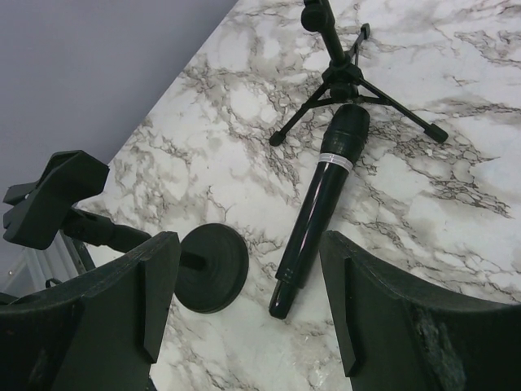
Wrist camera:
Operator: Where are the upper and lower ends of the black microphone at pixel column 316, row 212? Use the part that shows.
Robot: column 358, row 106 and column 274, row 316
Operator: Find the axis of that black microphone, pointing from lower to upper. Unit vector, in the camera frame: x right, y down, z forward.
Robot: (0.39, -0.92, 0.10)
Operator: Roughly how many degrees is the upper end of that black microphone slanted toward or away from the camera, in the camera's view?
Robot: 7° away from the camera
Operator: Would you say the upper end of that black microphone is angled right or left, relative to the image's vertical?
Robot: right
